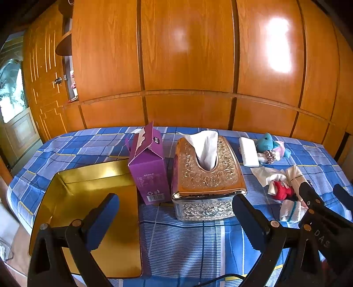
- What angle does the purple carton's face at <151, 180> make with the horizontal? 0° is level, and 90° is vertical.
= 87 degrees
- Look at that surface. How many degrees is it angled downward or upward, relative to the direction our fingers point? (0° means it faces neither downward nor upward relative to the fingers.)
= 19 degrees down
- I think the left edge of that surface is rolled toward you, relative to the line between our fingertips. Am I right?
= yep
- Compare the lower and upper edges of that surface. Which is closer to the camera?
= upper
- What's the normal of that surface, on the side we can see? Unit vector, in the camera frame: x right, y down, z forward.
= x=0.19, y=0.48, z=-0.85
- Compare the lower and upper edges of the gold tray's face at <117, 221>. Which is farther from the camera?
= upper
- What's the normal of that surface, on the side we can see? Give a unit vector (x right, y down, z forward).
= x=-0.05, y=-0.84, z=-0.54
